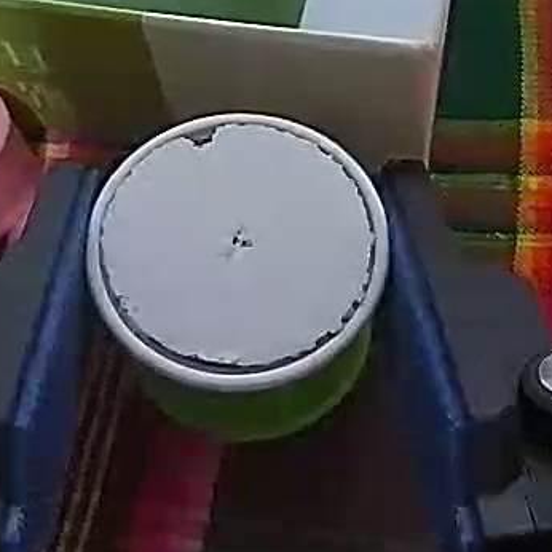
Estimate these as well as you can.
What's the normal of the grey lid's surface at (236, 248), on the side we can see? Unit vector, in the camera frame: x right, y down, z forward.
x=-0.04, y=-0.35, z=-0.94

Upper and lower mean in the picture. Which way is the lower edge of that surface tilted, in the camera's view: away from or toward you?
Toward.

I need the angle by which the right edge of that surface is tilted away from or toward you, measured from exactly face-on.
Toward by 5°.

